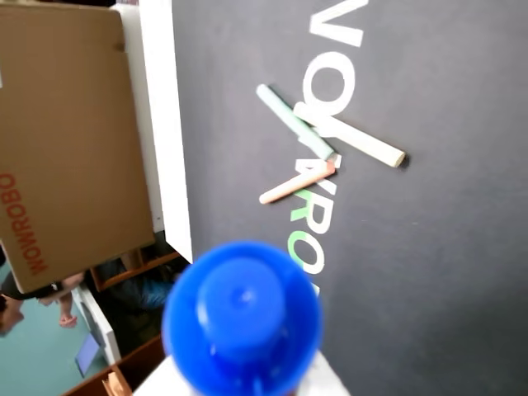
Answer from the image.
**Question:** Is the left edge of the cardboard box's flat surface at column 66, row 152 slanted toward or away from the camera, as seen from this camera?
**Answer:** toward

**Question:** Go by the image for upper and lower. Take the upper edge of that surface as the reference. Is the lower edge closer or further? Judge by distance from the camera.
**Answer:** further

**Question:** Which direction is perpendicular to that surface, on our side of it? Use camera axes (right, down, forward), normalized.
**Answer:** x=0.71, y=0.34, z=-0.62

